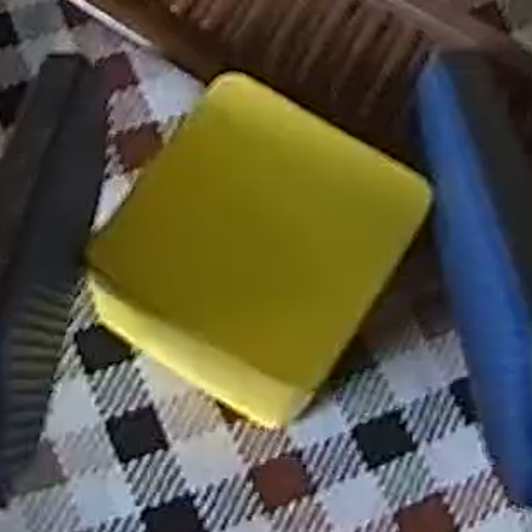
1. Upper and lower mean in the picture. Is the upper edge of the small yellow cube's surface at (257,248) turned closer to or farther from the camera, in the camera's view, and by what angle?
farther by 6°
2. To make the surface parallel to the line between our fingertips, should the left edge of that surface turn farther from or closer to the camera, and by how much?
turn it closer to the camera by 2°
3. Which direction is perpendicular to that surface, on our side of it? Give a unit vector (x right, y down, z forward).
x=-0.02, y=-0.10, z=-1.00
